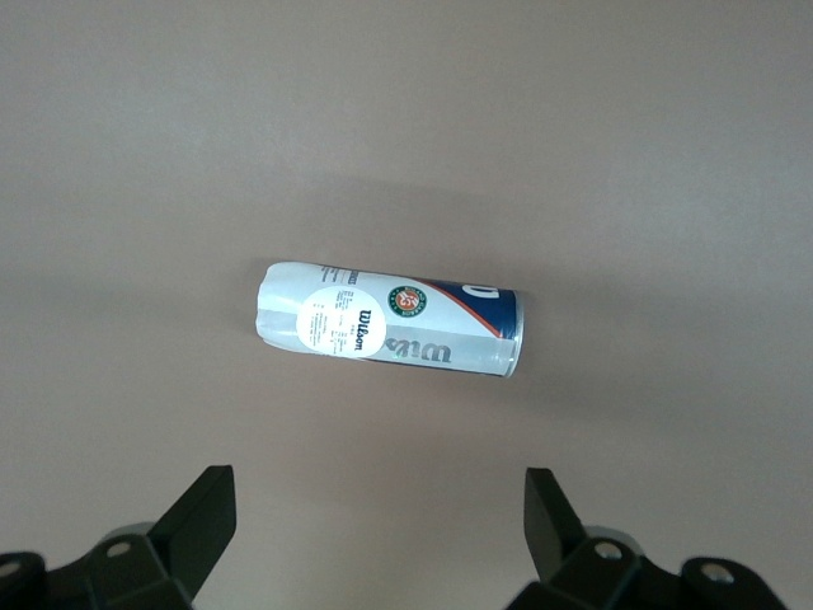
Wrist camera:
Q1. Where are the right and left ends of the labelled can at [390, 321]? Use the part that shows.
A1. [521, 342] and [257, 300]

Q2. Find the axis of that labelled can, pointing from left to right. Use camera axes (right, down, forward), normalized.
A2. (0.99, 0.16, 0.02)

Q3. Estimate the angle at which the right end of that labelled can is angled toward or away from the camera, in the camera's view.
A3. 0 deg

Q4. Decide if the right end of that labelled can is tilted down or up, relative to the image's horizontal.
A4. down

